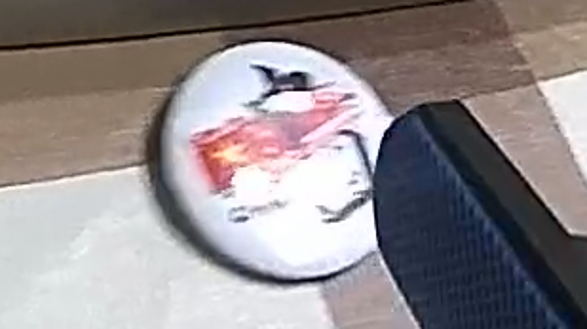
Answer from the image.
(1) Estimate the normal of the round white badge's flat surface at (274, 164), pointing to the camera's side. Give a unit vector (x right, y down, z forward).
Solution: (0.39, -0.40, -0.83)
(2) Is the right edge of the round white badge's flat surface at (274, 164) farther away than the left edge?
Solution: yes
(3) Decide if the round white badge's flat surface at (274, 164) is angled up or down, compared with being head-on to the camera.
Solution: up
